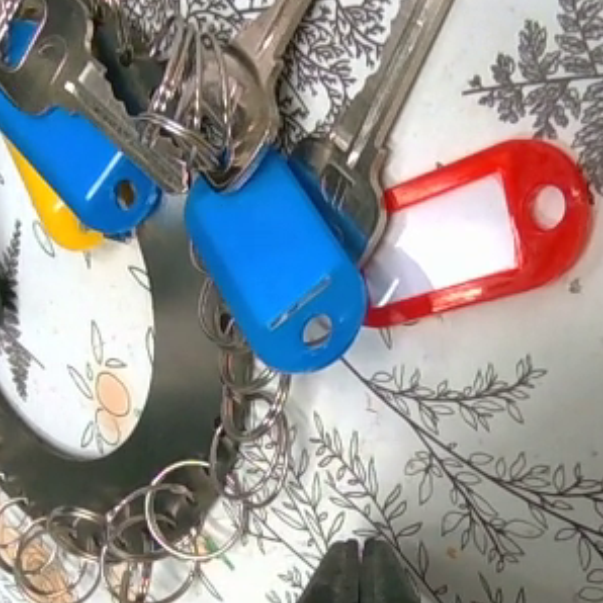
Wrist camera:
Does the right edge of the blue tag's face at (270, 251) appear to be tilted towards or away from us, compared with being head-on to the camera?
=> towards
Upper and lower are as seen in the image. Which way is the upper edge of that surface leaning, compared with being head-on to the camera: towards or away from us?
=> away
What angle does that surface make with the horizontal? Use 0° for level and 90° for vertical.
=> 31 degrees
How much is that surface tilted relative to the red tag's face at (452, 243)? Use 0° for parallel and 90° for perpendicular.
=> 30 degrees
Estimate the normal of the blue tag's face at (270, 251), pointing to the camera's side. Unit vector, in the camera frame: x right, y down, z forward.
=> (-0.43, -0.33, -0.84)
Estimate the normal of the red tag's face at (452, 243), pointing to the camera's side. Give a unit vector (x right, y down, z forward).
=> (-0.64, 0.13, -0.76)
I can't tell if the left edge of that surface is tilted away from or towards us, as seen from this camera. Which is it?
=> away
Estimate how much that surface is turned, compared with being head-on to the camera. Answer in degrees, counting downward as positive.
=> 4
